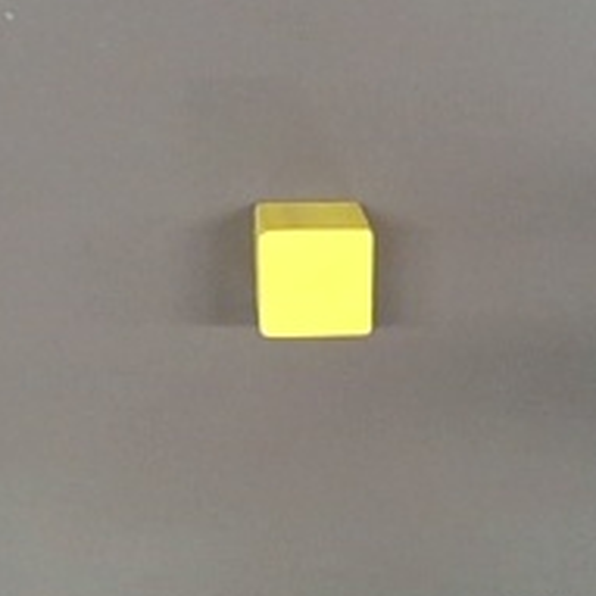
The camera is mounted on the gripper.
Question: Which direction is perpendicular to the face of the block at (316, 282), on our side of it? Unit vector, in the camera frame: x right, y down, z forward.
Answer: x=0.07, y=0.32, z=-0.95

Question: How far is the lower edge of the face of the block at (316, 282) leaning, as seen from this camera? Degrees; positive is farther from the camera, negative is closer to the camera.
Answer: 18

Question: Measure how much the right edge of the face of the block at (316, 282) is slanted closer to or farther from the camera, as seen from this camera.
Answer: Farther by 5°

